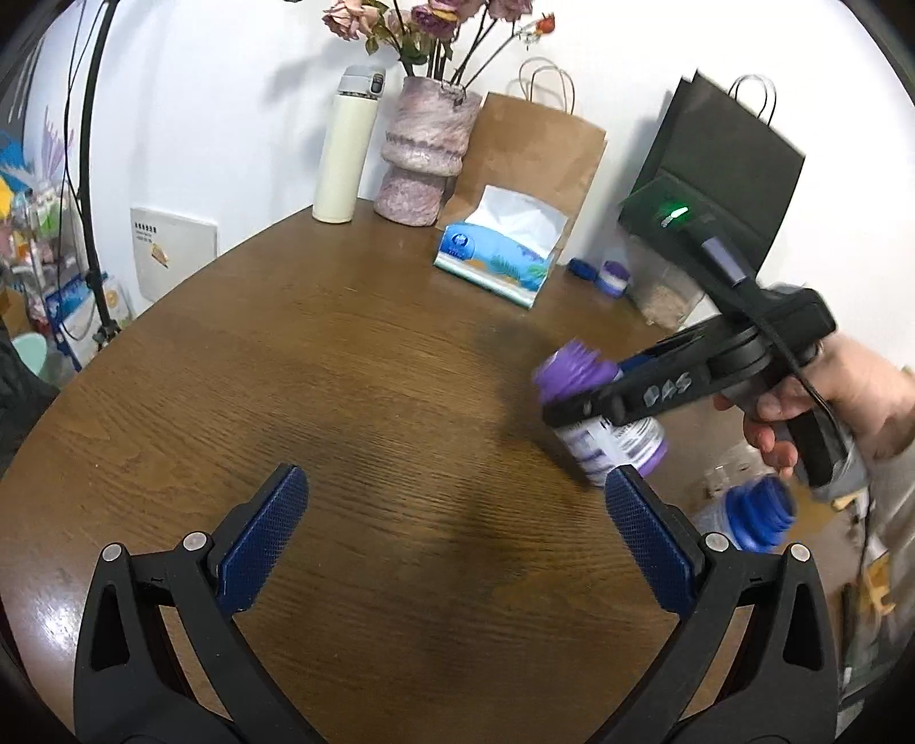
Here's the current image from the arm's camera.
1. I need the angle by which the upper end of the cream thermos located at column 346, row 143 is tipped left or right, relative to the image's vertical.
Right by 13°
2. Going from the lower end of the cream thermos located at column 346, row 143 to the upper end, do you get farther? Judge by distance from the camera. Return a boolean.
False
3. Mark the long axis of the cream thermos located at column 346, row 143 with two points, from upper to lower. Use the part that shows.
column 367, row 64 and column 330, row 224
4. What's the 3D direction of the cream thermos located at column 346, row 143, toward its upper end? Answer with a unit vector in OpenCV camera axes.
(0.30, -0.71, -0.64)
